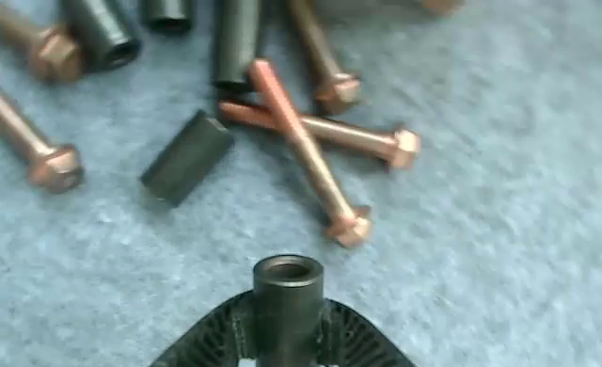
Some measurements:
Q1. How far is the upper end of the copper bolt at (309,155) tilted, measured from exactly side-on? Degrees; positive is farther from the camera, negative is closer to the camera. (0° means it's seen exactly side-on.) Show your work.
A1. Ends: upper (255,60); lower (359,243)
Axis, lower to upper (right, down, forward): [-0.50, -0.85, -0.14]
Result: -6

